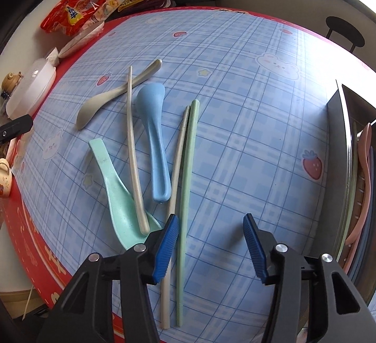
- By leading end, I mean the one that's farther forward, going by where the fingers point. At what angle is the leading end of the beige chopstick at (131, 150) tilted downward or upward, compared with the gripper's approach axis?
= Up by 59 degrees.
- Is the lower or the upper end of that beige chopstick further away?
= Upper.
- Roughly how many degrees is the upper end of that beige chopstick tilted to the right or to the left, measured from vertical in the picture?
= Left by 5 degrees.
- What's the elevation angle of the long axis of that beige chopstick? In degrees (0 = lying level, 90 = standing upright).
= 1 degree.
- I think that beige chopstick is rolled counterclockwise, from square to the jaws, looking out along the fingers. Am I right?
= Yes.
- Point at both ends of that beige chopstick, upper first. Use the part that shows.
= (131, 65) and (146, 235)
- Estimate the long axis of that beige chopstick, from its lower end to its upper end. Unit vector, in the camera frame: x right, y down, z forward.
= x=-0.25, y=-0.91, z=0.33
